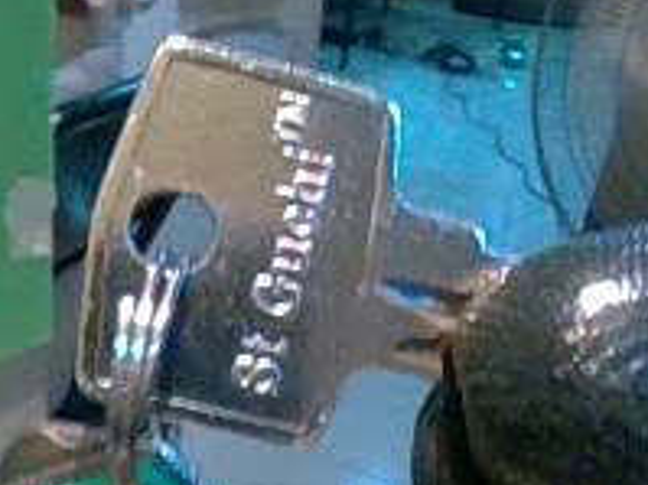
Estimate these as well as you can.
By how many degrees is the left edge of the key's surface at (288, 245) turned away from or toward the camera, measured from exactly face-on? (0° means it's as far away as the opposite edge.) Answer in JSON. {"direction": "away", "degrees": 3}
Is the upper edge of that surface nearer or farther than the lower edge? Farther
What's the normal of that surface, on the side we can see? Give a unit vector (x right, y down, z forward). (-0.02, -0.34, -0.94)
